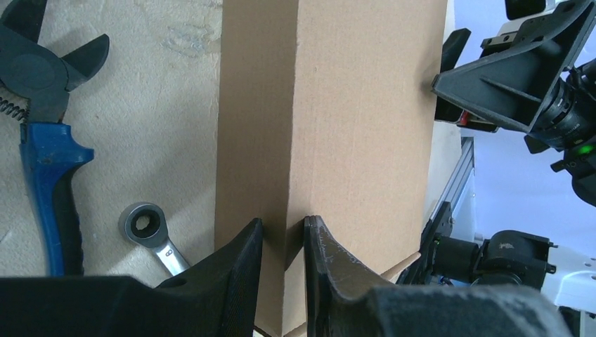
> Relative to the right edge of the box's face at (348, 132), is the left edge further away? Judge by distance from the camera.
no
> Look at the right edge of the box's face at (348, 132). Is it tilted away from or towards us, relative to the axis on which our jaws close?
away
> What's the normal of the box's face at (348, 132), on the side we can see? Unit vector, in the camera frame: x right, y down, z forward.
x=0.73, y=0.10, z=-0.67
